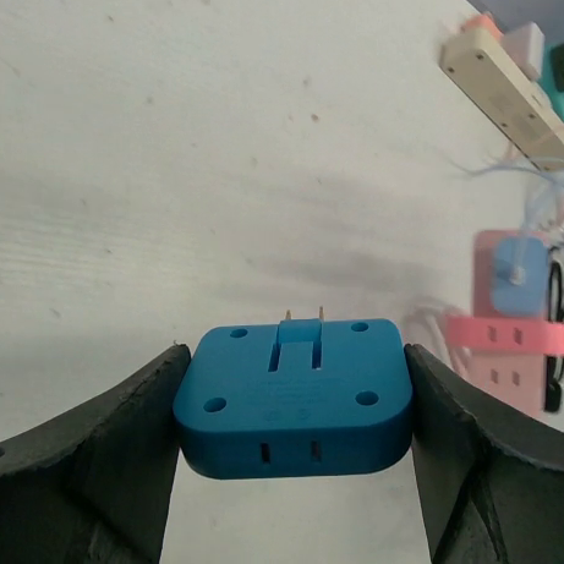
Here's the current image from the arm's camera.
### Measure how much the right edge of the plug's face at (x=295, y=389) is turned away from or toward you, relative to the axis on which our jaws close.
3 degrees toward me

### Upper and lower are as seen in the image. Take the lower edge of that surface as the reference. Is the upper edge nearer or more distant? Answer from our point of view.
more distant

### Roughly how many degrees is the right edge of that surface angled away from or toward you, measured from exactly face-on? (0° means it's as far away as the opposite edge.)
7 degrees toward me

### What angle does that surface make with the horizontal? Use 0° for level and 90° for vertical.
73 degrees

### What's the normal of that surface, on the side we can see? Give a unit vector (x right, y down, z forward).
[-0.08, -0.91, -0.40]

